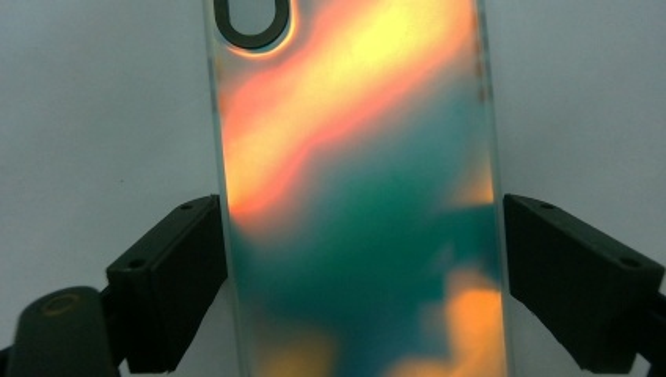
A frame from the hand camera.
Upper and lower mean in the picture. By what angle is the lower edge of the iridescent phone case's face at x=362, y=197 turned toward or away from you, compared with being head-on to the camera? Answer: away from me by 2 degrees
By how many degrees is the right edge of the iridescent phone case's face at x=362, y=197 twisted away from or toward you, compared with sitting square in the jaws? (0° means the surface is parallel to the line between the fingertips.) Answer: toward me by 2 degrees
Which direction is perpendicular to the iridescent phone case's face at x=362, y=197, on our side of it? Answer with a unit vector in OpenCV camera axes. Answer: x=-0.03, y=0.01, z=-1.00
